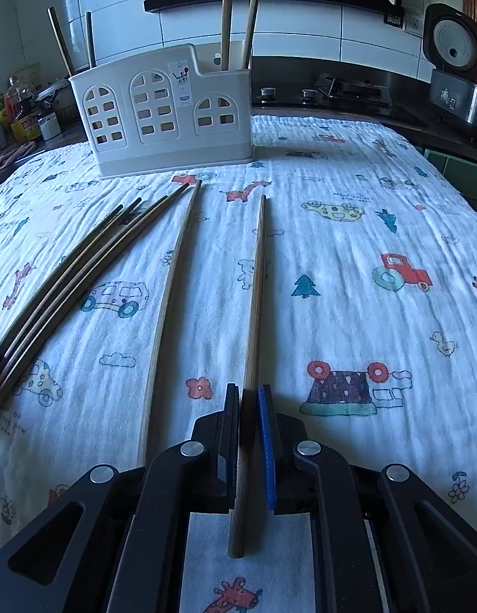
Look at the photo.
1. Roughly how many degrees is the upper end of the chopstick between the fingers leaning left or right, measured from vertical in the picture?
Right by 4°.
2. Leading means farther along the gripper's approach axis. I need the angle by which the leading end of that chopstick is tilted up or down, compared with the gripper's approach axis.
Up by 39°.
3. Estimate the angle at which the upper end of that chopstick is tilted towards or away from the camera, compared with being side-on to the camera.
Away by 38°.
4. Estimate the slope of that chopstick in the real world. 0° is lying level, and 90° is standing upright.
0°.
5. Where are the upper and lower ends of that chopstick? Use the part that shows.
263,195 and 235,558
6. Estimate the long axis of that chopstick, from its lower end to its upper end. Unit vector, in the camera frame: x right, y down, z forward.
x=0.09, y=-0.78, z=0.62
